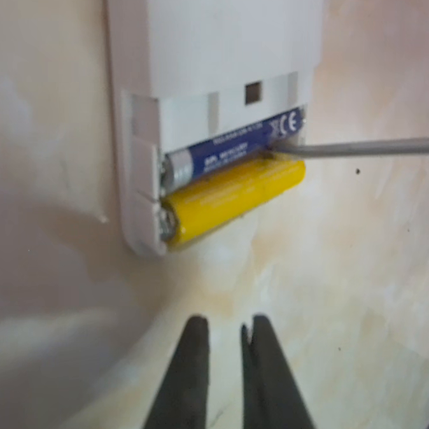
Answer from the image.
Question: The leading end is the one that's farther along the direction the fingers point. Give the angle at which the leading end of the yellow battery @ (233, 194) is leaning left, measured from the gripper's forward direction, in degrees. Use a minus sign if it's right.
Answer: -49

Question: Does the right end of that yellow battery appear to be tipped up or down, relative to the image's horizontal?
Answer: Up.

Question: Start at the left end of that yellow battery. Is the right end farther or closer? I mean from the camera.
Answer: Farther.

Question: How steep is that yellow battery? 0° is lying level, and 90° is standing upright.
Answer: 3 degrees.

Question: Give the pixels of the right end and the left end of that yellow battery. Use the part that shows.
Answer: (304, 162) and (160, 228)

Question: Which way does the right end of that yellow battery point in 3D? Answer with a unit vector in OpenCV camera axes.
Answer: x=0.76, y=-0.33, z=0.57

